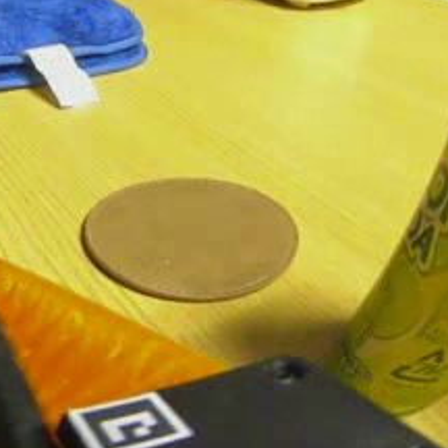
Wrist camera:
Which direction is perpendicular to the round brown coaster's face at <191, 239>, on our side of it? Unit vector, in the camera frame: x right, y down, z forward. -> (0.19, -0.80, -0.58)
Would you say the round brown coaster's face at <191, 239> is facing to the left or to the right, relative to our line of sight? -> Right
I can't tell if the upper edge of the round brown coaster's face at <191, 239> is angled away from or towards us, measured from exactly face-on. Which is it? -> Away
